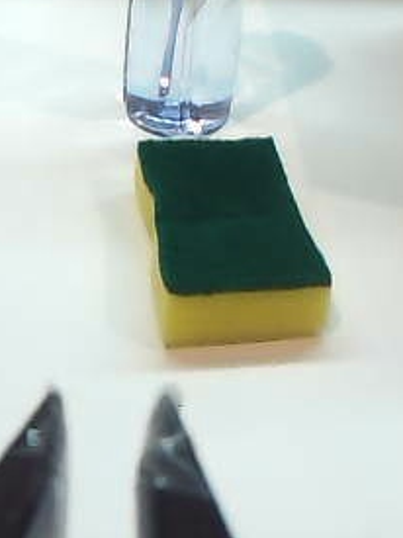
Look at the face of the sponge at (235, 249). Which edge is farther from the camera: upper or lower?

the upper edge

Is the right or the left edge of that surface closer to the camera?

the left edge

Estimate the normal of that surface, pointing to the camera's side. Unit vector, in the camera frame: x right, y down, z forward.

(0.07, -0.73, -0.68)

